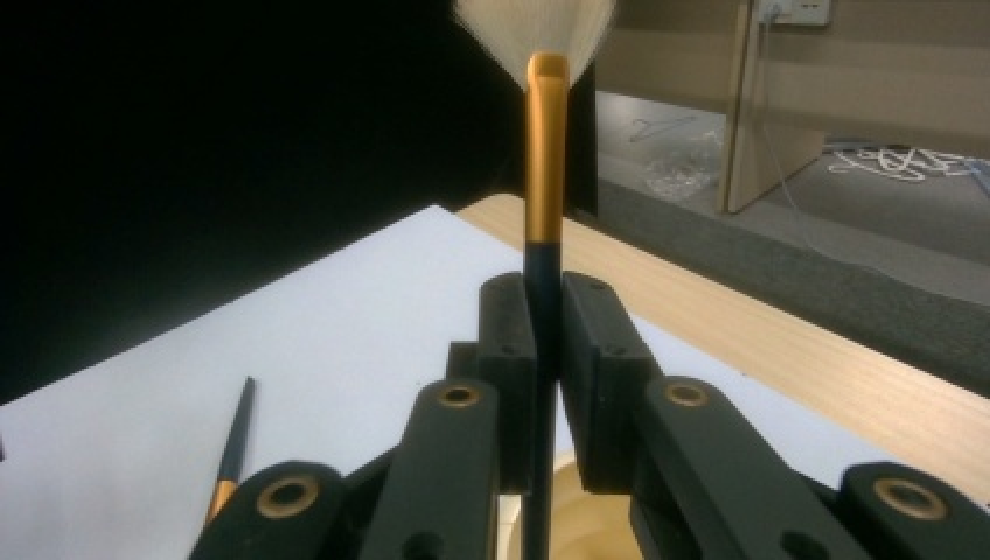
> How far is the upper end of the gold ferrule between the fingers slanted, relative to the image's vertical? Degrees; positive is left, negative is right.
-2
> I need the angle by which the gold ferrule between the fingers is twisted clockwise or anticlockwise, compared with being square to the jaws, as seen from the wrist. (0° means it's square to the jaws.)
1 deg clockwise.
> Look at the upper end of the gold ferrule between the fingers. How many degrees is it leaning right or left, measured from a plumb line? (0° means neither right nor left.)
9 deg right.
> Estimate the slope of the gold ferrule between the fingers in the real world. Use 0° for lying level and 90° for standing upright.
63 deg.
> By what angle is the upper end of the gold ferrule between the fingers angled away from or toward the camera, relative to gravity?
26 deg away from the camera.
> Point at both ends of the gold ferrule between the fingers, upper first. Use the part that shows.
(550, 54) and (542, 241)
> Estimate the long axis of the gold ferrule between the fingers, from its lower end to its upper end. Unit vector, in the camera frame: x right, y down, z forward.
[0.03, -0.98, -0.20]
